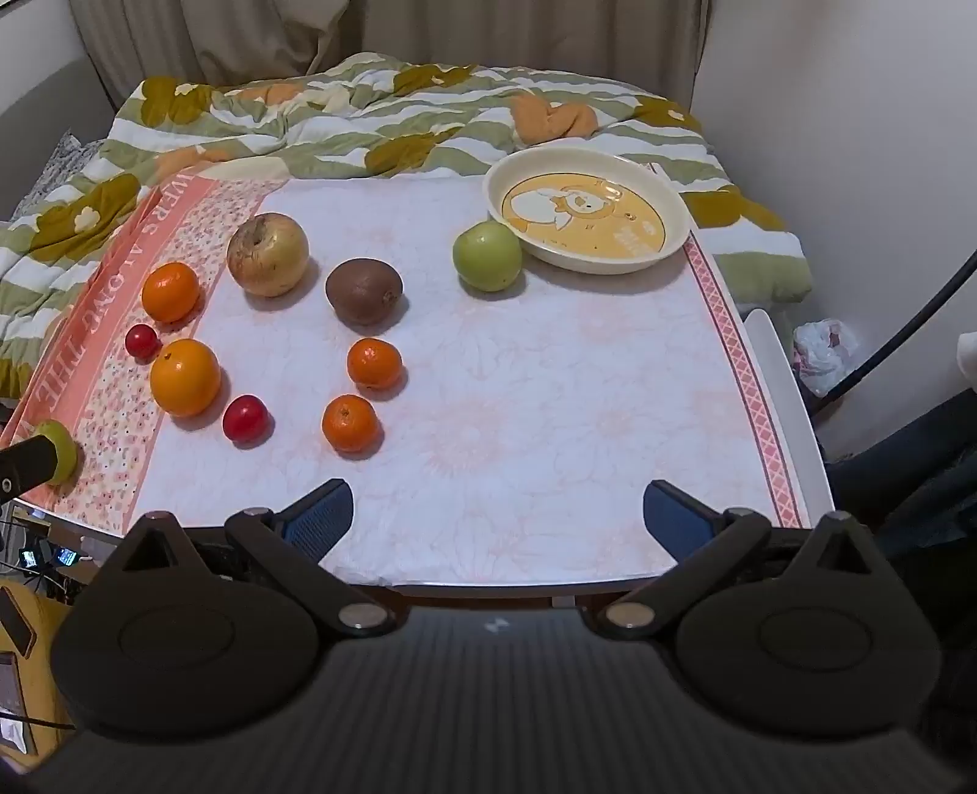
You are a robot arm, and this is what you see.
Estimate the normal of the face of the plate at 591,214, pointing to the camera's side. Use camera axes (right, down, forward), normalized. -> (0.02, -0.51, -0.86)
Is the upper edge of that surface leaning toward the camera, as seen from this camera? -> No.
